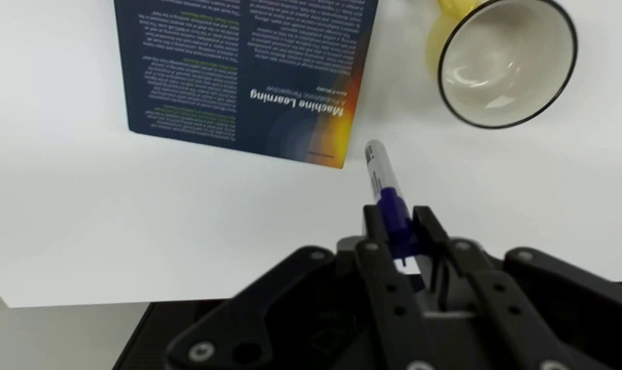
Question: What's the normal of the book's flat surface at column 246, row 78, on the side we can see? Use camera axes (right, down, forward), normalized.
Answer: [-0.09, 0.50, -0.86]

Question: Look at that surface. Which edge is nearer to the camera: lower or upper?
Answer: Upper

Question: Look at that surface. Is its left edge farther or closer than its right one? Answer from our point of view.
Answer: Farther

